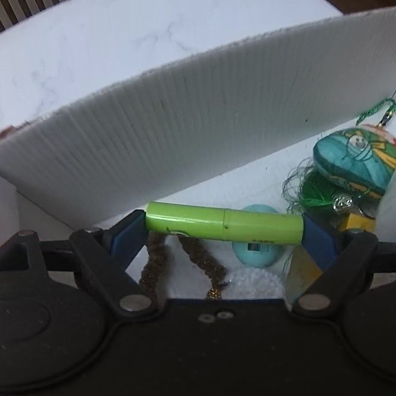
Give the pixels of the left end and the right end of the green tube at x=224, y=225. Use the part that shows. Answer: x=145, y=215 and x=302, y=231
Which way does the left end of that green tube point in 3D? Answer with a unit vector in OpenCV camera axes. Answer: (-0.98, -0.10, 0.15)
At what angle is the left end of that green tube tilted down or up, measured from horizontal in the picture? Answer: up by 6 deg
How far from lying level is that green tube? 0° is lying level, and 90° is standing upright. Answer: 1 deg
